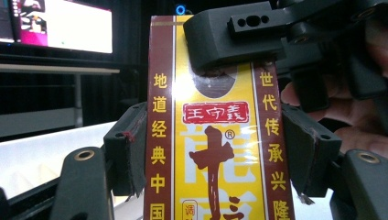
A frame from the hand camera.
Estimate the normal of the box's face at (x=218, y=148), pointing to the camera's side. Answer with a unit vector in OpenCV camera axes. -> (0.03, -0.26, -0.97)
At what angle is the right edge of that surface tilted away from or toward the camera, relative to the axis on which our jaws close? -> Away by 1°.
